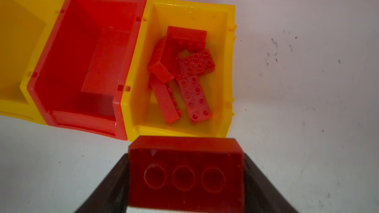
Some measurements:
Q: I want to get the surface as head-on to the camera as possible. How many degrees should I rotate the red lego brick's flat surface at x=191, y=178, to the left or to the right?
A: turn it 2 deg right
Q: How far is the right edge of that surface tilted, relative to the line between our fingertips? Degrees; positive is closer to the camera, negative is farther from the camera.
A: 5
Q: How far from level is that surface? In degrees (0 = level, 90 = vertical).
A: 11 deg
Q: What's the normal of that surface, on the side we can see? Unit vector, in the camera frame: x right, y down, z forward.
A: (-0.03, 0.06, -1.00)
